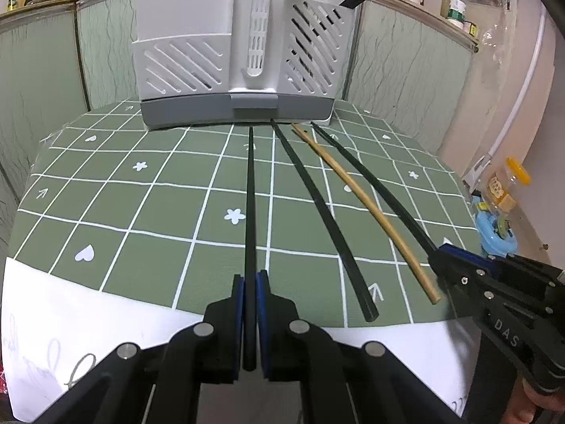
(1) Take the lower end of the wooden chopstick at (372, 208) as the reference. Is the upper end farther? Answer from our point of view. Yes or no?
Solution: Yes
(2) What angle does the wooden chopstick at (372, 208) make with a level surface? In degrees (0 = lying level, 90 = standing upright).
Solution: 0°
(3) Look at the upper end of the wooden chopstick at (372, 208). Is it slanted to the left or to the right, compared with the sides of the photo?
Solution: Left
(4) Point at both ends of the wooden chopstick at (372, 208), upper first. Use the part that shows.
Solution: (292, 123) and (438, 301)
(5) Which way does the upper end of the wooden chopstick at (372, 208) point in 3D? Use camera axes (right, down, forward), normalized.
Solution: [-0.41, -0.69, 0.59]
